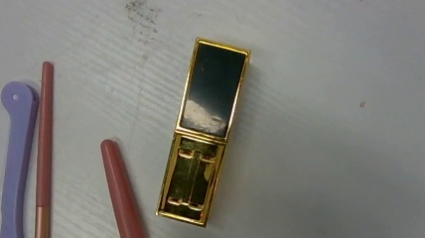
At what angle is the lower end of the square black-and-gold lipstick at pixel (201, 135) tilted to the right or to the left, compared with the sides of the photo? 15° to the left
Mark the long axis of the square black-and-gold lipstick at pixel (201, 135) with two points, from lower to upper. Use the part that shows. (178, 220) and (225, 43)
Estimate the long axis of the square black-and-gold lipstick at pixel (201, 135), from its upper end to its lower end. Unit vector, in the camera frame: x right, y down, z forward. x=-0.27, y=0.96, z=-0.02
